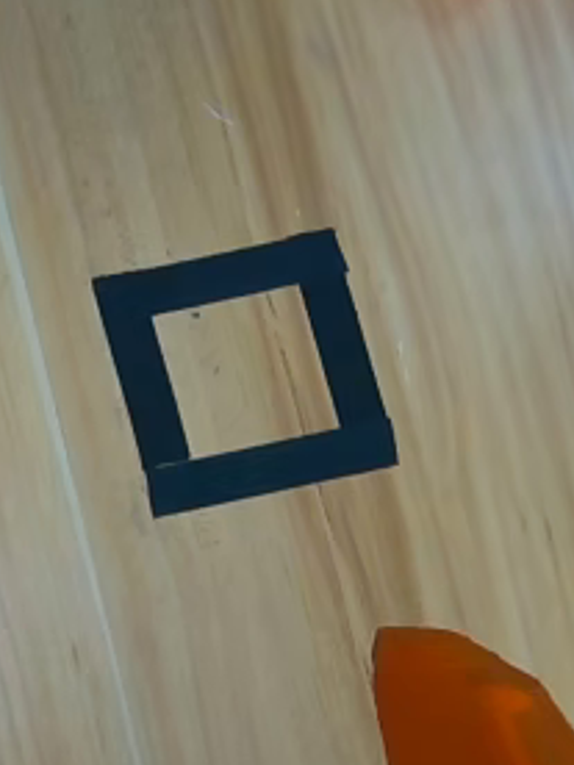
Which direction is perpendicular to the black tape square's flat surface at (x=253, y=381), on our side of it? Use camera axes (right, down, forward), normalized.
(0.25, -0.30, -0.92)
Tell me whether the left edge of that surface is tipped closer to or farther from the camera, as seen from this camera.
closer to the camera
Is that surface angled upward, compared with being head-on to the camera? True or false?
true
